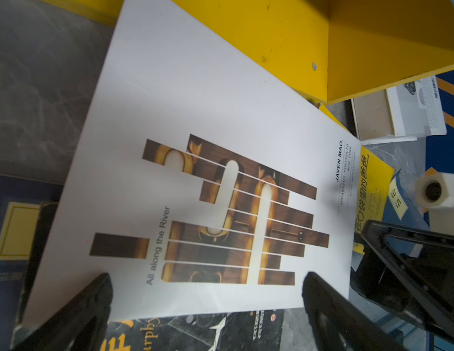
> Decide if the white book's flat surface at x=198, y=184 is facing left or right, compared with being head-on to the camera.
Right.
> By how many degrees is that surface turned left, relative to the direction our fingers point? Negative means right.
-34
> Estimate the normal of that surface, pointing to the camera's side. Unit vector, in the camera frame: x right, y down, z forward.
(0.60, 0.00, -0.80)
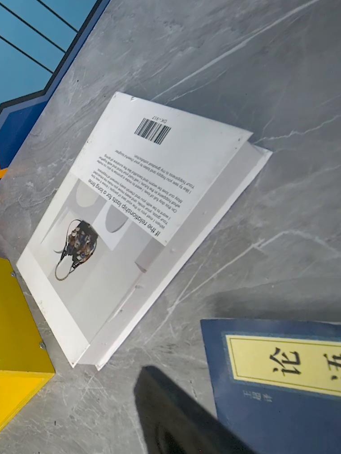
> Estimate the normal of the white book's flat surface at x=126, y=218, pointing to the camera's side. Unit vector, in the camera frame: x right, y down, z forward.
(-0.48, -0.25, -0.84)
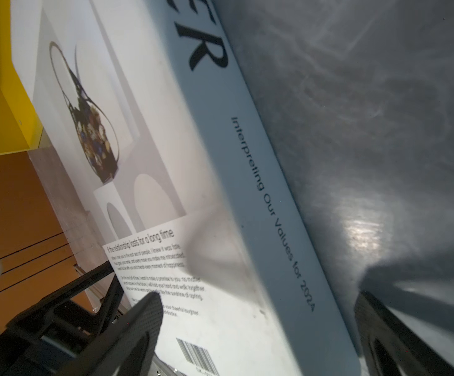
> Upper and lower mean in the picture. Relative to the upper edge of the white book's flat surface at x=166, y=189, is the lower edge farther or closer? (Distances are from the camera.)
Farther.
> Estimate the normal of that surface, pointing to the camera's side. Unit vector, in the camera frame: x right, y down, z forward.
(-0.66, 0.33, -0.67)
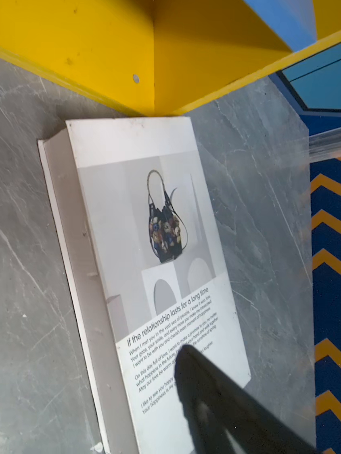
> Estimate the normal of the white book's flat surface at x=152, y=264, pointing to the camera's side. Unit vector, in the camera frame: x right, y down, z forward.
(0.82, -0.09, -0.57)
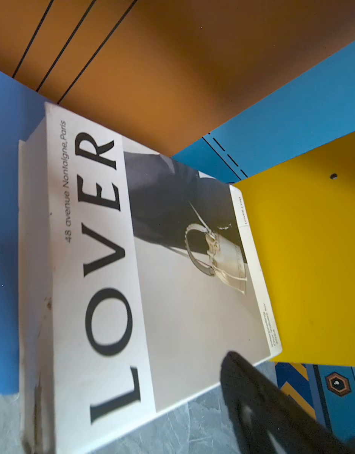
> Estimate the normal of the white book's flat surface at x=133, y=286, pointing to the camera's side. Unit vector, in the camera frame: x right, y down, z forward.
(0.80, -0.30, -0.53)
